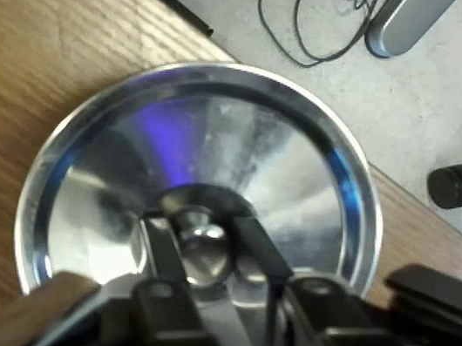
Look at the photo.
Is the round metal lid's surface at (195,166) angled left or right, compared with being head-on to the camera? Right.
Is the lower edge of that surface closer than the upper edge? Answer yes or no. No.
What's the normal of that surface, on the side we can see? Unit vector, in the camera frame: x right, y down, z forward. (0.28, 0.18, -0.94)
